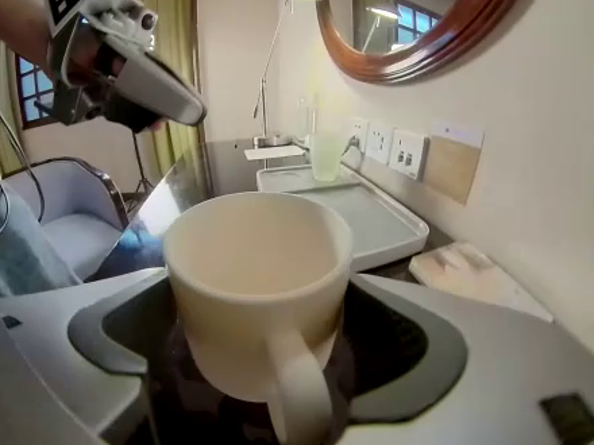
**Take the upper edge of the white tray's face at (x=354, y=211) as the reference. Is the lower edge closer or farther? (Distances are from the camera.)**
closer

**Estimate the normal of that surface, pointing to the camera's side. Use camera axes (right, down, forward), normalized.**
x=0.05, y=-0.80, z=-0.60

